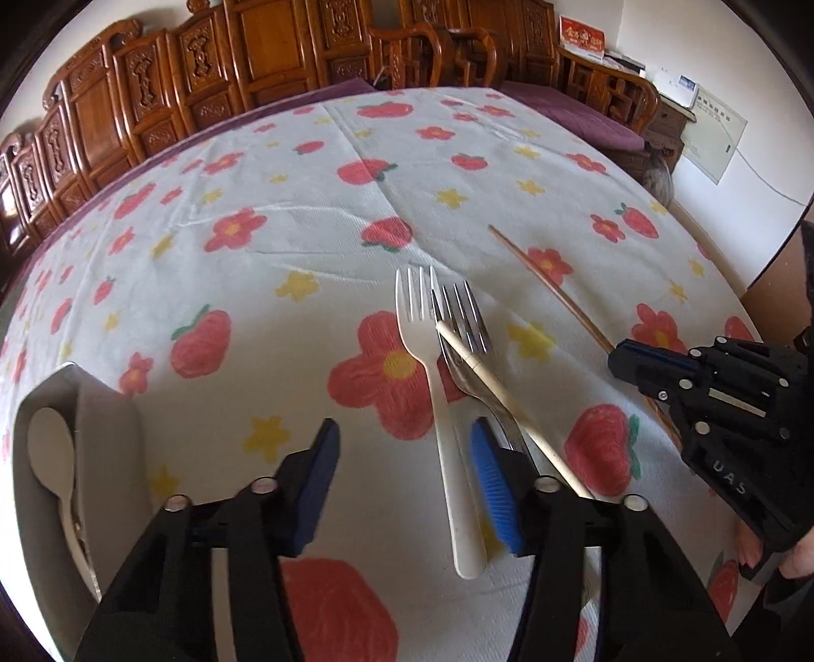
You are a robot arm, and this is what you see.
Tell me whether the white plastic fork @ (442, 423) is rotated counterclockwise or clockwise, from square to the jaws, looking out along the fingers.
counterclockwise
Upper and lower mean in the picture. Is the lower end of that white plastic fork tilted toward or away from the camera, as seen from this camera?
toward
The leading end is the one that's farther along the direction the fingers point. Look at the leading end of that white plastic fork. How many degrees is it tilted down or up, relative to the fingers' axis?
47 degrees up
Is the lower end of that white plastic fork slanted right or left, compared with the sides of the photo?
right
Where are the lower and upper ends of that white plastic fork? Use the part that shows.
(475, 578) and (405, 267)
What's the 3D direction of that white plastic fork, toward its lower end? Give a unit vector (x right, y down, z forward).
(0.18, 0.85, -0.50)
